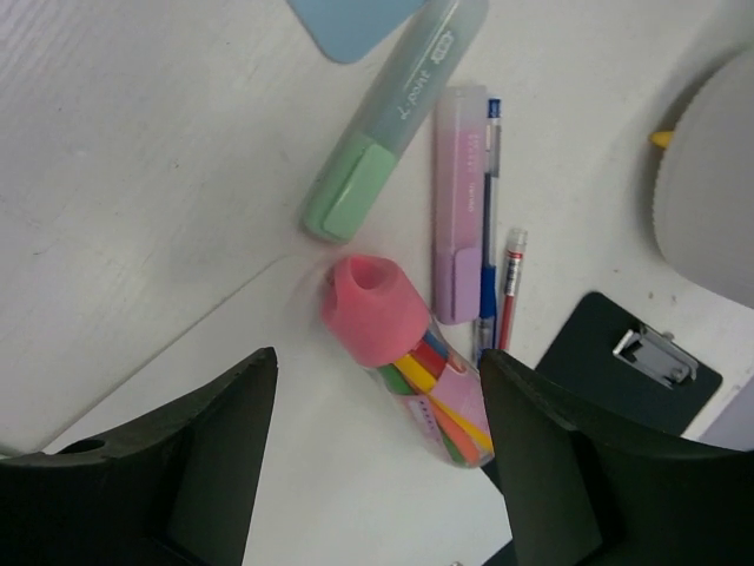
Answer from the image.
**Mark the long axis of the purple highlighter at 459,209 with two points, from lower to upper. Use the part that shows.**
454,324 and 464,85

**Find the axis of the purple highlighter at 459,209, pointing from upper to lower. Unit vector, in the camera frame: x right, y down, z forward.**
x=0.02, y=0.93, z=0.37

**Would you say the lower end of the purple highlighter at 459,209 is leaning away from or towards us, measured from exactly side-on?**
away

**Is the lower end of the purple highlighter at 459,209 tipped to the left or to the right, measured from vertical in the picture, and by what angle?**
2 degrees left

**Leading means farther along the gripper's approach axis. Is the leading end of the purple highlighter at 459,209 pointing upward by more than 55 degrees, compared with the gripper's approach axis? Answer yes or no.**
yes

